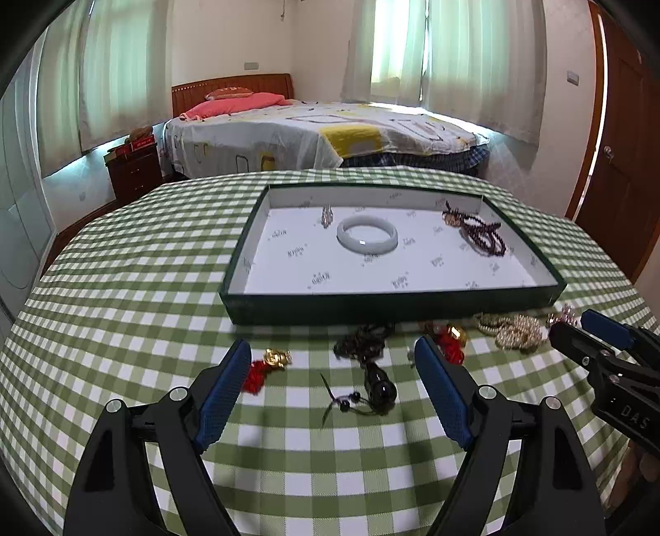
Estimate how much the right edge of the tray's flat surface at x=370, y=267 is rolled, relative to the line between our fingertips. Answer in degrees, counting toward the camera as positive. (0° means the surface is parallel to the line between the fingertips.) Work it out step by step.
Normal (right, down, forward): (0.02, -0.77, -0.64)
Line between the fingertips: (1.00, 0.01, 0.00)
Result: -1
